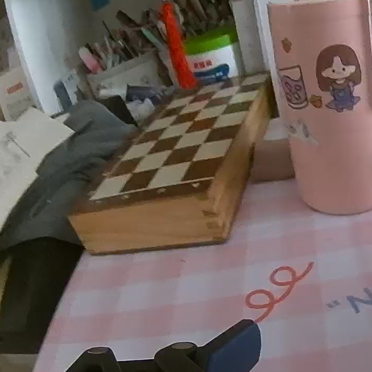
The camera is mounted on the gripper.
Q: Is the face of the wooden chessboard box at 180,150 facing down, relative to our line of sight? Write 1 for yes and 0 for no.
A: 0
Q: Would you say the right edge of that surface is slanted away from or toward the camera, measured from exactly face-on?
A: toward the camera
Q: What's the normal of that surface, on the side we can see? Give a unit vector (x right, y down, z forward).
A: (-0.34, -0.82, -0.46)
